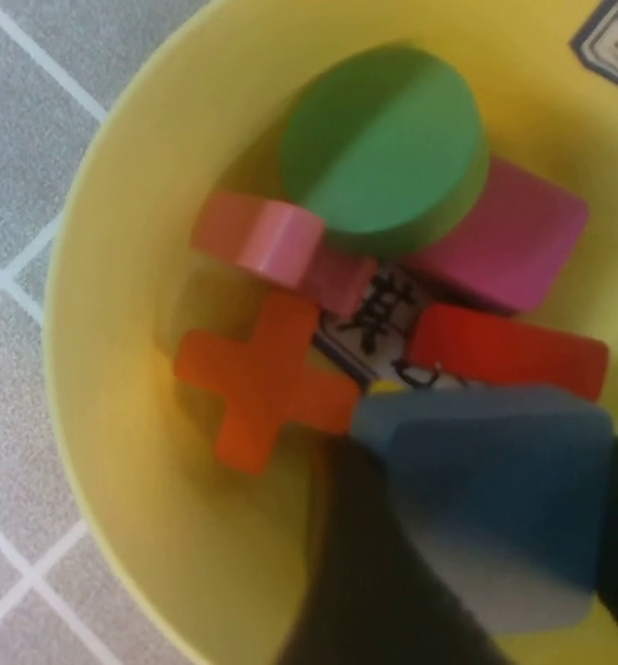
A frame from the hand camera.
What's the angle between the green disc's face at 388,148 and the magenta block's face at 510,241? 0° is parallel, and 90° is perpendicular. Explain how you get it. Normal (right, down, forward): (-0.07, -0.10, -0.99)
Other normal: (0.04, -0.04, -1.00)
Result: 7°
